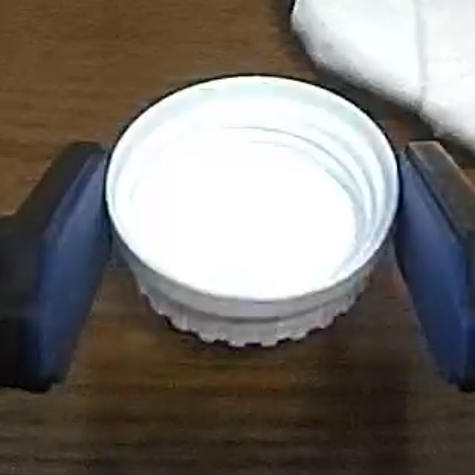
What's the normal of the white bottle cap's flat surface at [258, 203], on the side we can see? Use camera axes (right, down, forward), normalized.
[0.04, -0.55, -0.83]
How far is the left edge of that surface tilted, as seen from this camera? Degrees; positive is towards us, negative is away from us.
4
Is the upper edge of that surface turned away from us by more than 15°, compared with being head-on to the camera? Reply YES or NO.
YES
